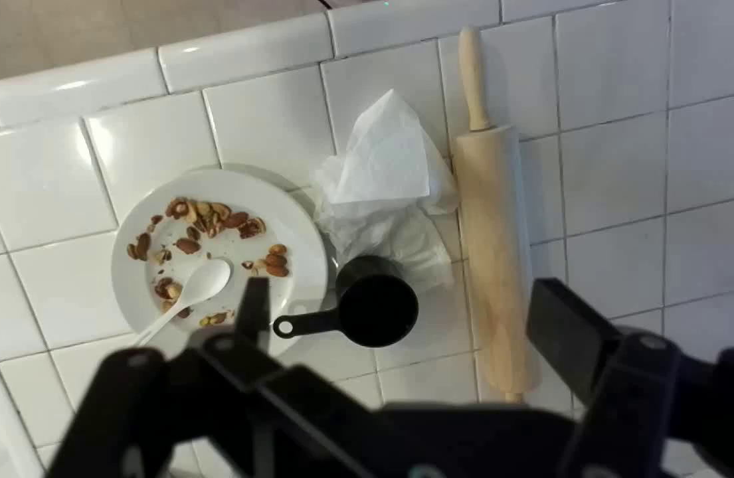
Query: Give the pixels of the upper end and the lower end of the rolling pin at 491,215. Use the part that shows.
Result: 469,27 and 512,401
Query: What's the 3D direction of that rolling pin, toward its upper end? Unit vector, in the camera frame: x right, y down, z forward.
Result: x=-0.17, y=-0.94, z=-0.28
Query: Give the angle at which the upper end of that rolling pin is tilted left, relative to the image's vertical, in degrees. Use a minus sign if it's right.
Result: 6
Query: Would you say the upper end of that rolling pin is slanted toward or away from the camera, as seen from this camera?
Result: toward the camera
